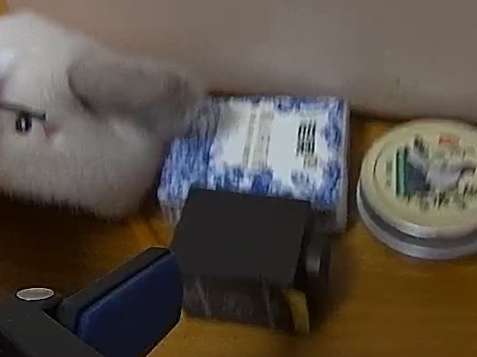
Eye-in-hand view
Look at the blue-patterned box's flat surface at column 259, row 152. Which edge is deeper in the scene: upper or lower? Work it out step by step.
Normal (right, down, forward): (-0.15, -0.63, -0.77)
Result: Upper.

